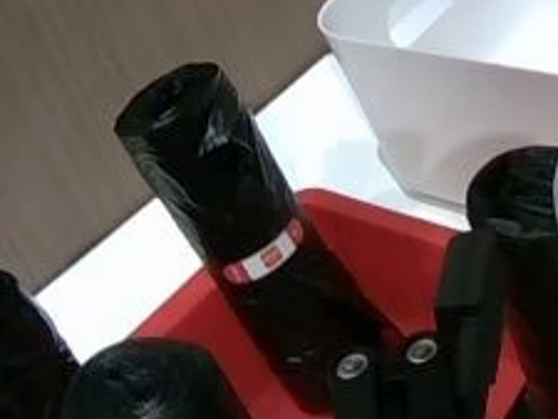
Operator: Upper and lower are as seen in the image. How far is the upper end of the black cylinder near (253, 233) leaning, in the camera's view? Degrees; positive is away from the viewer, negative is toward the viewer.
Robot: -31
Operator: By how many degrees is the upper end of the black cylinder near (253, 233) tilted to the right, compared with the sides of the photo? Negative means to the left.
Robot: -35
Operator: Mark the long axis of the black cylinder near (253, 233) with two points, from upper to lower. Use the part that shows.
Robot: (151, 84) and (357, 383)
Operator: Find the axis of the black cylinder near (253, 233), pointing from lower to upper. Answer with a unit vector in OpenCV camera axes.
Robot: [-0.48, -0.72, -0.50]
